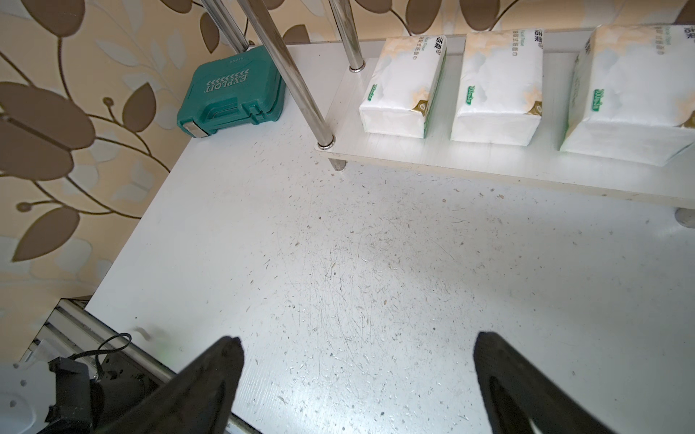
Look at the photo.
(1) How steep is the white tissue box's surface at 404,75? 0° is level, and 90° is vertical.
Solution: 3 degrees.
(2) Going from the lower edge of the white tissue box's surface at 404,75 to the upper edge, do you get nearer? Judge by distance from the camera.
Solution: Nope.
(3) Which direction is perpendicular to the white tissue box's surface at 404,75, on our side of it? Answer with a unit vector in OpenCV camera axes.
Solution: [-0.26, -0.36, -0.90]
